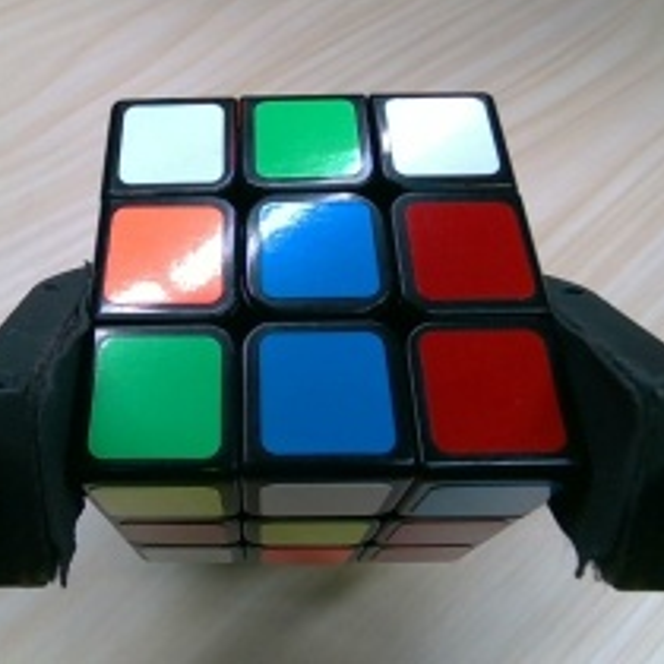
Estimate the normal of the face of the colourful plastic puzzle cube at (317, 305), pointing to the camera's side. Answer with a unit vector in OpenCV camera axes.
[0.09, -0.42, -0.90]
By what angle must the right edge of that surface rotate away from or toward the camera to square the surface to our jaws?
Turn it away from the camera by 1 deg
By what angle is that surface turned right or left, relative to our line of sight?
Right by 4 deg
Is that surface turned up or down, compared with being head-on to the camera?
Up
